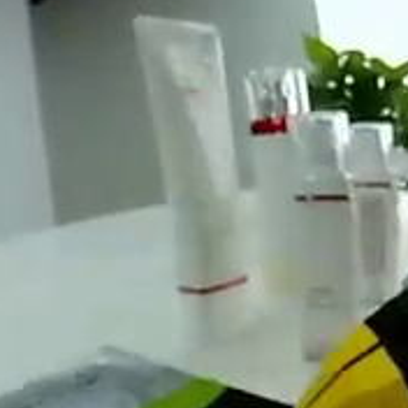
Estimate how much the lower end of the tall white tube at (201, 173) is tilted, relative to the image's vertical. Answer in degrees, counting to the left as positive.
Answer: -9
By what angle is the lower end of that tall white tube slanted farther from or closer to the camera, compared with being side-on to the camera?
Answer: 1° farther.
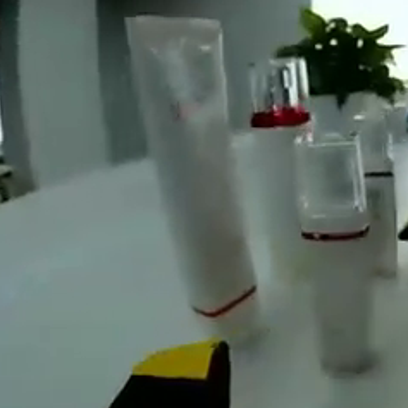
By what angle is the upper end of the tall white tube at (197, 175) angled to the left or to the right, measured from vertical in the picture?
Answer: 10° left.
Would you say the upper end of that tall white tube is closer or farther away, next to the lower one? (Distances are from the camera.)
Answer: Closer.
